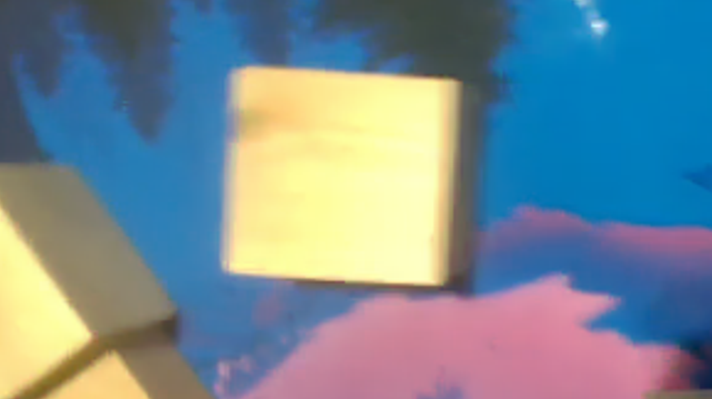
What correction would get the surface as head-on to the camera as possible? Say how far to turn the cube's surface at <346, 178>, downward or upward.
turn it up by 4 degrees
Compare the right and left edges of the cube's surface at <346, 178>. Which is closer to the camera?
right
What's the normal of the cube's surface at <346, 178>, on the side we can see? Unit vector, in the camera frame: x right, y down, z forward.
(-0.24, 0.08, -0.97)
